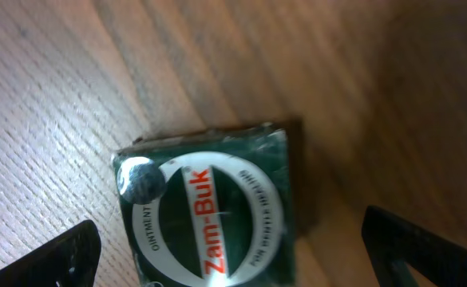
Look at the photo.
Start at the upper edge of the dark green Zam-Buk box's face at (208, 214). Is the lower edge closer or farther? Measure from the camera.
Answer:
Farther
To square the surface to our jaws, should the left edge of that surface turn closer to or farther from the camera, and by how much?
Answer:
Turn it farther from the camera by 1°
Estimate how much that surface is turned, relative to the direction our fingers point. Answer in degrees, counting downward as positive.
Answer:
-16
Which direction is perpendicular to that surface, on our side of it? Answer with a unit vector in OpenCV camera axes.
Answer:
[0.06, 0.16, -0.99]
